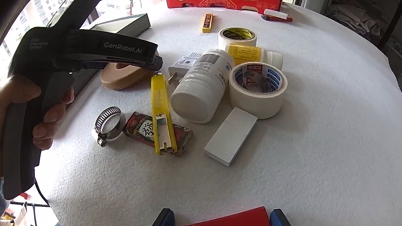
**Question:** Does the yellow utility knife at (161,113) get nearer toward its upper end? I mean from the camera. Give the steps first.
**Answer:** Ends: upper (158,73); lower (166,153)
Axis, lower to upper (right, down, forward): x=-0.22, y=-0.70, z=0.68
Result: no

